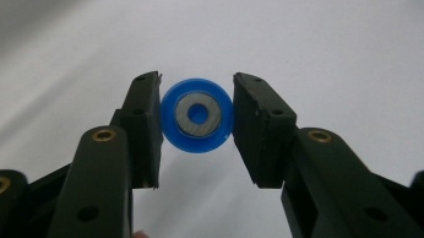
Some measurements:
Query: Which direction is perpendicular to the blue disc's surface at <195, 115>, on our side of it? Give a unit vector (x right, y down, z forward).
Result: x=0.13, y=0.01, z=-0.99
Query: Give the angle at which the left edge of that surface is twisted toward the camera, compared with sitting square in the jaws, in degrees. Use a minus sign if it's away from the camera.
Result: 1
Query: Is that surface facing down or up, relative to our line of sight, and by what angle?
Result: 0 degrees
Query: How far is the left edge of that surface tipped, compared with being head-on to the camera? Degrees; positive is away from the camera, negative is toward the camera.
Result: -4
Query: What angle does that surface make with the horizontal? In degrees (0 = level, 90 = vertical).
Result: 20 degrees
